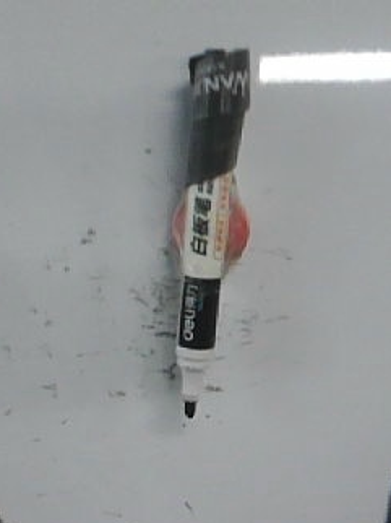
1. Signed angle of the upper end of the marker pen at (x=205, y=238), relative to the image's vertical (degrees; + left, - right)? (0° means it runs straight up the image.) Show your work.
Ends: upper (x=226, y=47); lower (x=186, y=416)
Result: -6
